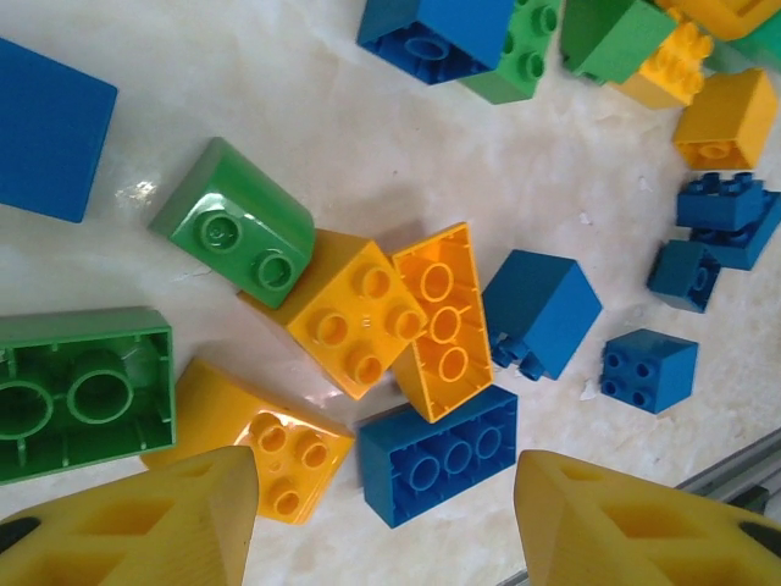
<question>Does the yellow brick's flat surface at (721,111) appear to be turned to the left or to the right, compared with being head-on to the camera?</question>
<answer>left</answer>
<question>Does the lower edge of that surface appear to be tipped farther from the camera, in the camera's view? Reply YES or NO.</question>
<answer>NO</answer>
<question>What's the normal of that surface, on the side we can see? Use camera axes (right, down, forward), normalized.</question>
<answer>[-0.73, -0.29, -0.62]</answer>
